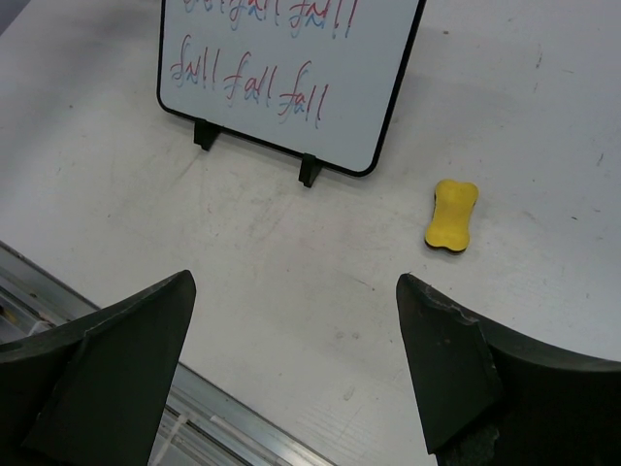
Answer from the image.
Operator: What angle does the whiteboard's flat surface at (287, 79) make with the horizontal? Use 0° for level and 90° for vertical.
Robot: 38°
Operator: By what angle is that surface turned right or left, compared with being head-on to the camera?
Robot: 29° left
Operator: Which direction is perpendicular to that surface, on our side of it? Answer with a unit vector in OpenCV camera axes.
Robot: x=-0.43, y=0.27, z=-0.86
